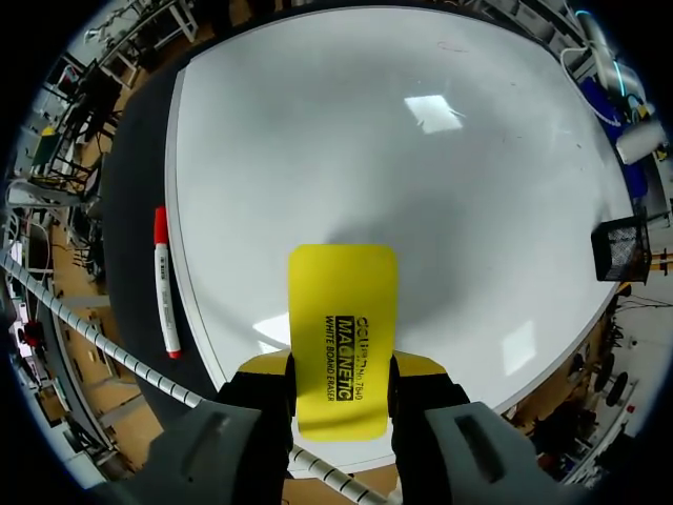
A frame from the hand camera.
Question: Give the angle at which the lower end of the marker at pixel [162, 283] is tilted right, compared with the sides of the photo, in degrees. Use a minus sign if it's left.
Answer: 5

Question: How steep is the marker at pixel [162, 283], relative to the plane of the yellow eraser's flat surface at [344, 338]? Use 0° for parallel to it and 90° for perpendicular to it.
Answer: 0°

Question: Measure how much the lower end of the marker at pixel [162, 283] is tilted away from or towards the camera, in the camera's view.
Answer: towards by 2°

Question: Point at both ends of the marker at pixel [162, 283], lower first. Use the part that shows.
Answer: [175, 358] and [163, 206]

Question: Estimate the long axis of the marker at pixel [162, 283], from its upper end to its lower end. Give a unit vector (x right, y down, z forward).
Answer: [0.11, 0.99, -0.10]

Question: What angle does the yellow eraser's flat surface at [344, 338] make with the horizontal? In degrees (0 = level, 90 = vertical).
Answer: 4°

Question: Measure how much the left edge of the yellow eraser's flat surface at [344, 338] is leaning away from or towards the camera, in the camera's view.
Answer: towards by 3°

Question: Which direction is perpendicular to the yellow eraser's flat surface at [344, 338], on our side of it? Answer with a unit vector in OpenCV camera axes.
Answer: [0.01, -0.11, -0.99]

